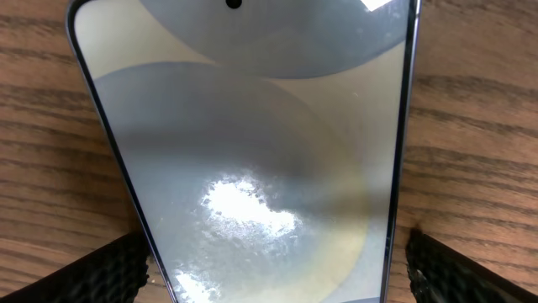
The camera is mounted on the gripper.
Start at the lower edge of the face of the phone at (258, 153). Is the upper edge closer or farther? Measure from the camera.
closer
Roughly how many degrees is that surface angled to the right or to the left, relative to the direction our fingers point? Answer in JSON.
{"direction": "none", "degrees": 0}
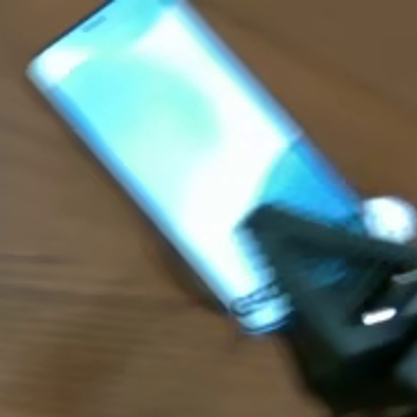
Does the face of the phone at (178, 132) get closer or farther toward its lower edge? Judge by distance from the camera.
closer
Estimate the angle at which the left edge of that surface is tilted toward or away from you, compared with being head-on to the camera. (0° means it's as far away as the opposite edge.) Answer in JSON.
{"direction": "toward", "degrees": 16}
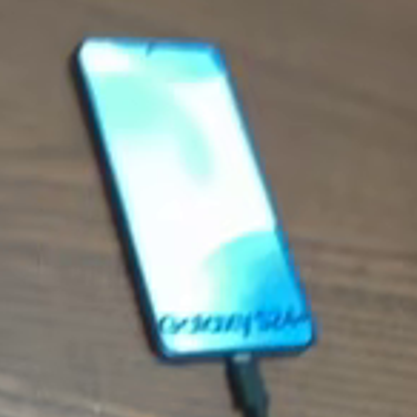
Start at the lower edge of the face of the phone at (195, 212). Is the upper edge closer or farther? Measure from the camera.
farther
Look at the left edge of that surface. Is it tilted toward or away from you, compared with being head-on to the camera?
toward
